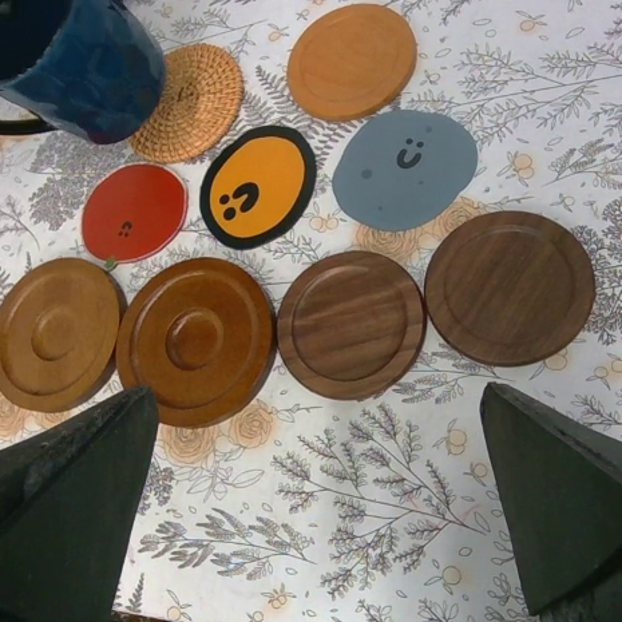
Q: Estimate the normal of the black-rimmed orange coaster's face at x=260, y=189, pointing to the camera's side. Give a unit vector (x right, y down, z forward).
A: (-0.31, -0.29, -0.90)
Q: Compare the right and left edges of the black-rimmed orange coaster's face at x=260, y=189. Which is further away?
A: The left edge.
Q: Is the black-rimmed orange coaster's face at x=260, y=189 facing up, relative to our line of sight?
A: Yes.
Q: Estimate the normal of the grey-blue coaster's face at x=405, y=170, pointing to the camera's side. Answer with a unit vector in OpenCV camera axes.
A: (-0.31, -0.29, -0.90)
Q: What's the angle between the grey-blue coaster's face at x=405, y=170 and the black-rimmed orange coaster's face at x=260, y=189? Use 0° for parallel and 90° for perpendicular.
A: 0°.
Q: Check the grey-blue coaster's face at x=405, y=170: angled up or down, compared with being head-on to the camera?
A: Up.
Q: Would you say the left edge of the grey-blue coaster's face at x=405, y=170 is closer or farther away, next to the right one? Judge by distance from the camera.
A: Farther away.
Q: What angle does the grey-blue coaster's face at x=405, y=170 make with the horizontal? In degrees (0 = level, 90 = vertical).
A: 0°.
